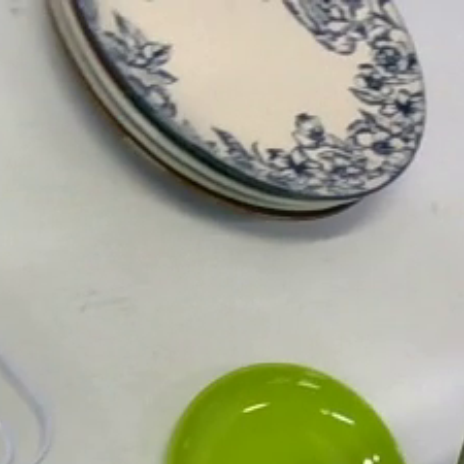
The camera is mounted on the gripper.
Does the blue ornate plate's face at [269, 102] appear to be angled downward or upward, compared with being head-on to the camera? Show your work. Normal (right, down, forward): x=0.40, y=-0.48, z=-0.78
Result: Up.
